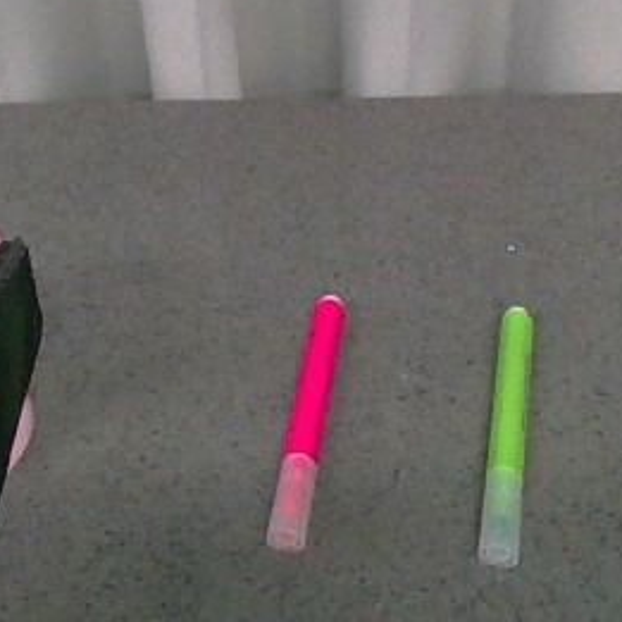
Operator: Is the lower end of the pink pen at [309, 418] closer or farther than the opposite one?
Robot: Closer.
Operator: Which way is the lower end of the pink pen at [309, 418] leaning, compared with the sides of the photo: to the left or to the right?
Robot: Left.
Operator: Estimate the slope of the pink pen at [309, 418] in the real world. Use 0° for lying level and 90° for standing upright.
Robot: 3°.
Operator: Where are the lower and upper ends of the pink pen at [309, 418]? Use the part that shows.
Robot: [282, 550] and [334, 296]
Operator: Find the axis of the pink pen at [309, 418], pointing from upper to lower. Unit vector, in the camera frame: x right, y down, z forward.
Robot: (-0.17, 0.73, -0.67)
